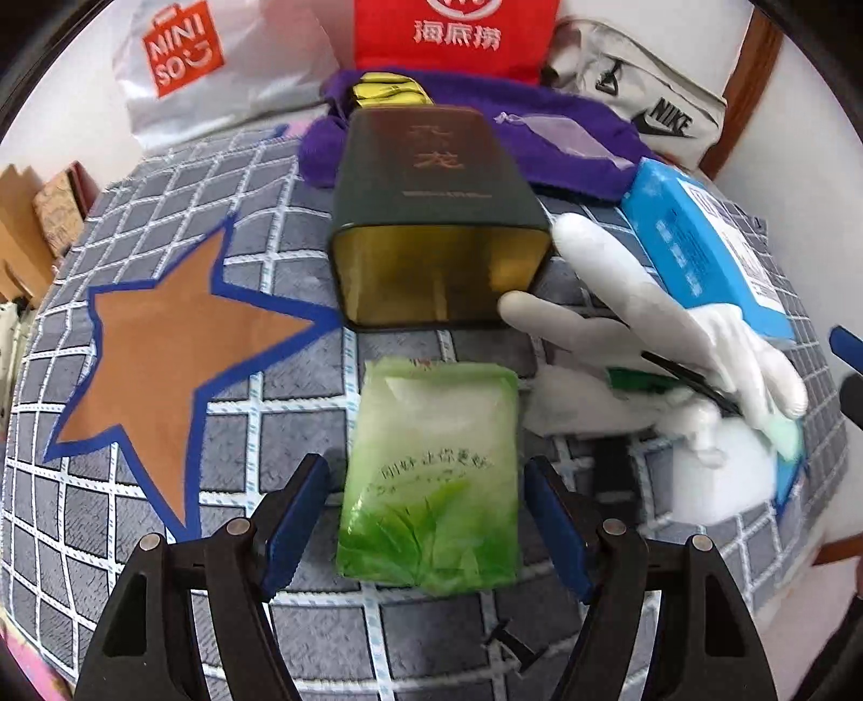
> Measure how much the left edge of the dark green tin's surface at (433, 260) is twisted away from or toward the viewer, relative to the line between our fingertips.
6° toward the viewer
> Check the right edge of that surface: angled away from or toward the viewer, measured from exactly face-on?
away from the viewer
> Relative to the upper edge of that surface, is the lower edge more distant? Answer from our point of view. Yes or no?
yes
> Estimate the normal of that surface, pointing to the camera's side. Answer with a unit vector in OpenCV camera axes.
[0.10, 0.88, -0.46]
